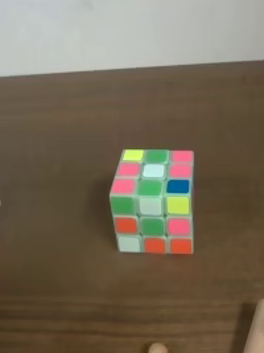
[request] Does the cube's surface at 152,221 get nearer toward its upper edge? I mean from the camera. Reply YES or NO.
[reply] YES
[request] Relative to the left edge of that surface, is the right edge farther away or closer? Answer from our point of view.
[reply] closer
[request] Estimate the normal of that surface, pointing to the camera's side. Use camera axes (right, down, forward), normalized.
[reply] x=-0.13, y=0.64, z=-0.75
